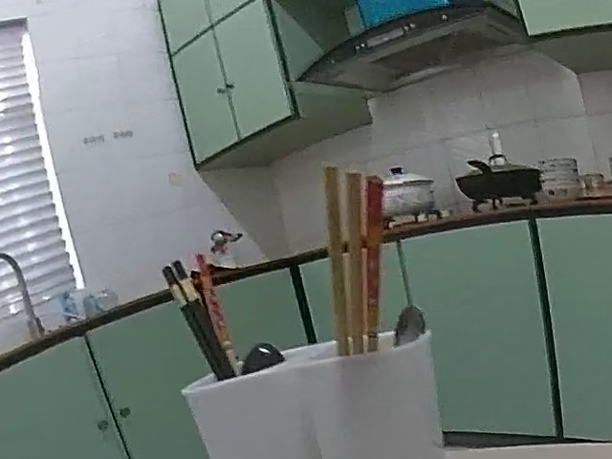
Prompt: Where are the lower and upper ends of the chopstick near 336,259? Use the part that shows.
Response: 344,354 and 330,165

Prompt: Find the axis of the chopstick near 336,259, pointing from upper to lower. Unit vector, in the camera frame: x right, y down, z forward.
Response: (0.11, 0.96, 0.25)

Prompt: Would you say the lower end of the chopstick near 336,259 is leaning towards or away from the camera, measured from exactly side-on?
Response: Away from the camera.

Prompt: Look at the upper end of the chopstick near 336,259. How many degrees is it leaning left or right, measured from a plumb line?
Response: 8 degrees right.

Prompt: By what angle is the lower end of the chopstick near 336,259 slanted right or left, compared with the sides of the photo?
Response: 4 degrees right.

